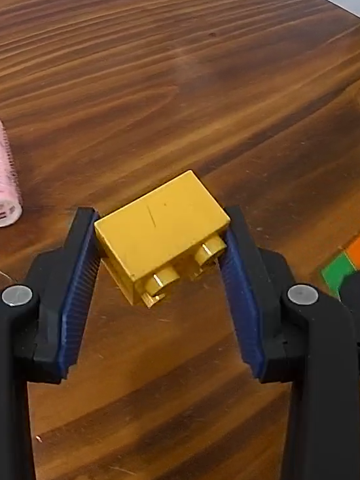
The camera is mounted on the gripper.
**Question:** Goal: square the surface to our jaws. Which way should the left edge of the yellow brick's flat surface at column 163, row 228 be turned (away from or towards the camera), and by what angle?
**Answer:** Turn it 2 degrees away from the camera.

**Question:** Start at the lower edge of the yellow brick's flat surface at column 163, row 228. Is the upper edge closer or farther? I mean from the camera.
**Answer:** Farther.

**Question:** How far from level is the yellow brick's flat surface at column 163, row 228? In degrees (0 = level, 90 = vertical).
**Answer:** 11 degrees.

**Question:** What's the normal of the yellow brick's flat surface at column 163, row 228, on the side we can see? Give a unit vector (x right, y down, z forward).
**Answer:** (0.11, -0.36, -0.93)

